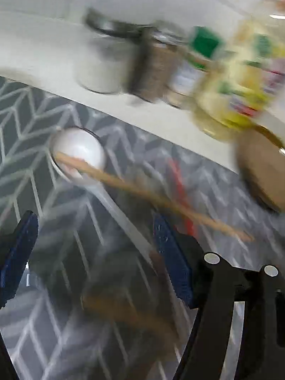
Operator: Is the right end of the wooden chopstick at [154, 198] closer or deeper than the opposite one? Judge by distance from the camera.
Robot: deeper
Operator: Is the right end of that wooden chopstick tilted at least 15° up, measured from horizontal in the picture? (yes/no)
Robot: no
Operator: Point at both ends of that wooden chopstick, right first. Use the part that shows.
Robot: [253, 239] and [54, 154]
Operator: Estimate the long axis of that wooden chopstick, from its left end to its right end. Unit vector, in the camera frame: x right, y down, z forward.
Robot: x=0.90, y=0.39, z=0.20
